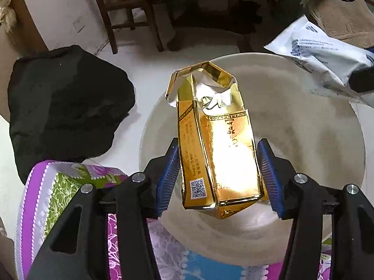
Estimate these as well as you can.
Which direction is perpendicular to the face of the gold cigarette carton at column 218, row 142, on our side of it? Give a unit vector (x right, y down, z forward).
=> x=-0.17, y=-0.29, z=-0.94
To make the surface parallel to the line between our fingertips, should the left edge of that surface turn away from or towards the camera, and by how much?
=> turn it 1° towards the camera
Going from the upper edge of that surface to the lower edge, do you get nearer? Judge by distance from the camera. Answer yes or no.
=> yes
